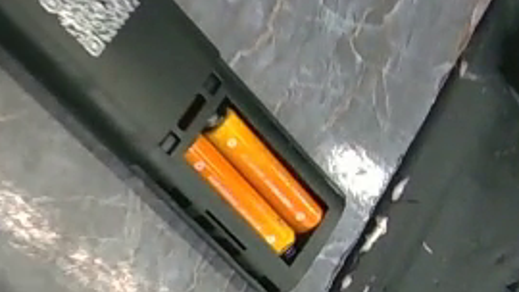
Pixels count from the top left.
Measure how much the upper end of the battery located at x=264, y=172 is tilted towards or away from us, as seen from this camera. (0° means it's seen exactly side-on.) Towards us by 29°.
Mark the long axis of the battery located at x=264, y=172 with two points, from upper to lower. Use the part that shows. x=214, y=120 and x=315, y=226
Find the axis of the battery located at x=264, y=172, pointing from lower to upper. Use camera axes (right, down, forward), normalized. x=-0.60, y=-0.66, z=-0.46
